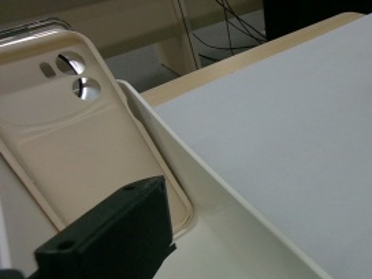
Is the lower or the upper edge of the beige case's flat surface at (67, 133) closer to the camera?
Lower
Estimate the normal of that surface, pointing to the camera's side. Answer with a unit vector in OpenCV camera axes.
x=0.14, y=-0.20, z=-0.97
